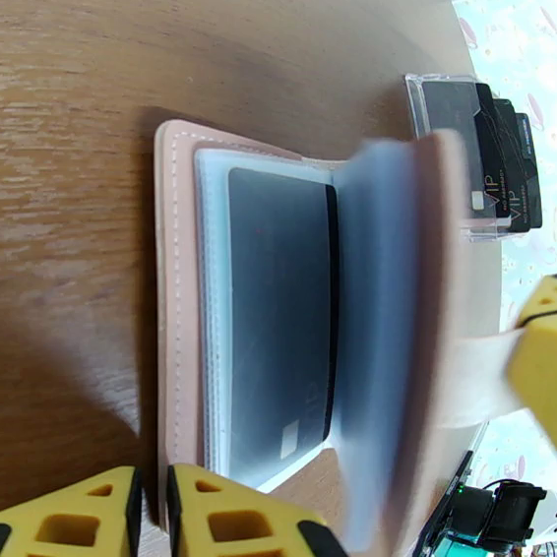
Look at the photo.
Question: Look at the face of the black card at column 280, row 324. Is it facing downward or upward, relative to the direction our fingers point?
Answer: Upward.

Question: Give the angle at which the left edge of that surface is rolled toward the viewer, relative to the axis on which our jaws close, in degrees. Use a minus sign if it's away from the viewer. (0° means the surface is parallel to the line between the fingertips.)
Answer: 32

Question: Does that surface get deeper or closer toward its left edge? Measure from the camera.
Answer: Closer.

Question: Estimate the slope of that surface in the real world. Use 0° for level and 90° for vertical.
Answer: 3°.

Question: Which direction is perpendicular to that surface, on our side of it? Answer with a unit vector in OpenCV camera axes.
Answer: (0.75, 0.03, -0.66)

